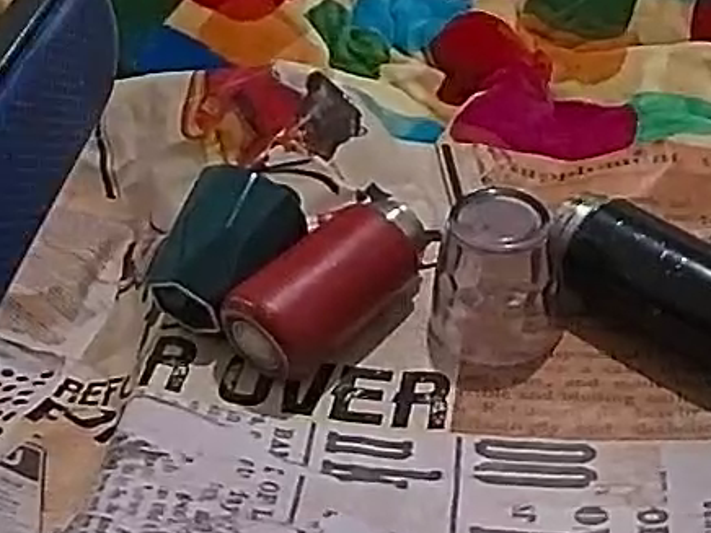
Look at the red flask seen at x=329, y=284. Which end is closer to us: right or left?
the left end
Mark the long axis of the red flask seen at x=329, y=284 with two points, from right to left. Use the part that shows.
x=410, y=206 and x=246, y=360
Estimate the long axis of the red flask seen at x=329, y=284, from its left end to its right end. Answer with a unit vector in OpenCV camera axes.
x=0.59, y=-0.61, z=0.53
